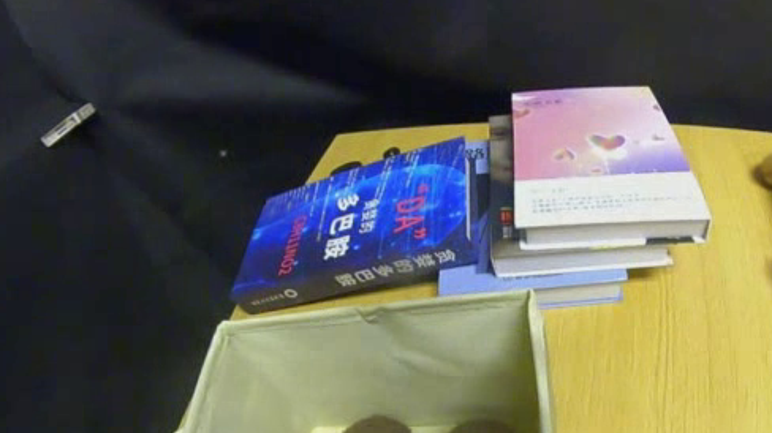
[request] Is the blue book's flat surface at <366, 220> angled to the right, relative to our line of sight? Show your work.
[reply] Normal (right, down, forward): (-0.47, -0.66, -0.58)
Result: No.
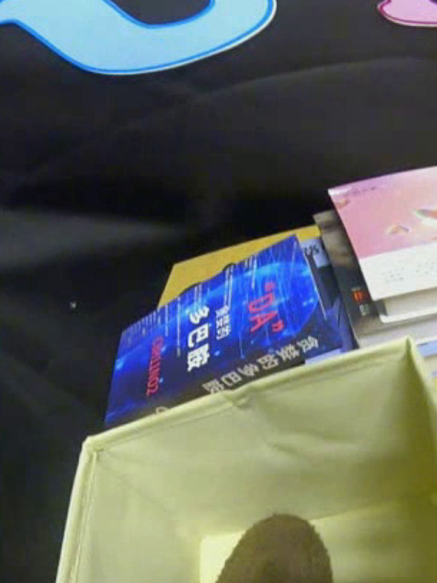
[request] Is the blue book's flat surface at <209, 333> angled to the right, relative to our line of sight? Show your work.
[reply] Normal (right, down, forward): (-0.63, -0.62, -0.47)
Result: No.
